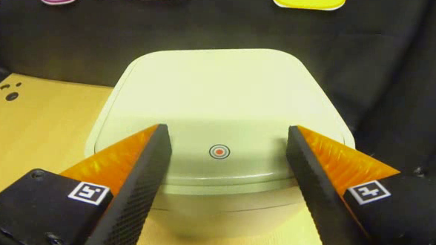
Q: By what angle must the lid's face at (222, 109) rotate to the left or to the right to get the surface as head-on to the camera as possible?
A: Turn it 3 degrees right
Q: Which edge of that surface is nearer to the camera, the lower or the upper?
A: Lower
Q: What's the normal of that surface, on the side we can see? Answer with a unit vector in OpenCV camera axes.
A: [-0.04, -0.67, -0.74]
